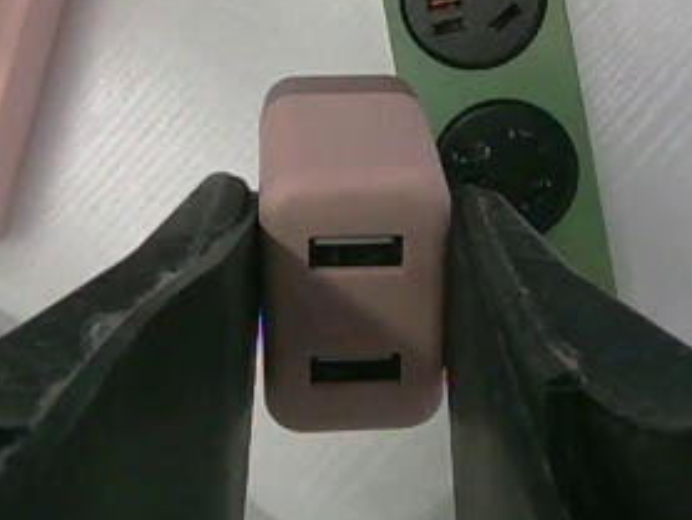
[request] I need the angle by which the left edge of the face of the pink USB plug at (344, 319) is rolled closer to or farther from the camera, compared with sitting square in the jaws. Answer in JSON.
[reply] {"direction": "closer", "degrees": 3}
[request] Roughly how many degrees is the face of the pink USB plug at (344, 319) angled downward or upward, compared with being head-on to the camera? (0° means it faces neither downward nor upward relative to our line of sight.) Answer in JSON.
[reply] {"direction": "down", "degrees": 31}
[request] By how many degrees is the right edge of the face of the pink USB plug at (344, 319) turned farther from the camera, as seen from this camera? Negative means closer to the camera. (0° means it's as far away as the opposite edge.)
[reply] 2
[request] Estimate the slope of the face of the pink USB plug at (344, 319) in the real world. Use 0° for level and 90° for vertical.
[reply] 18°
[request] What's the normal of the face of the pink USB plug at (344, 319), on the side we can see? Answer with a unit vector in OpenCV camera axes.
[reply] (0.03, 0.47, -0.88)
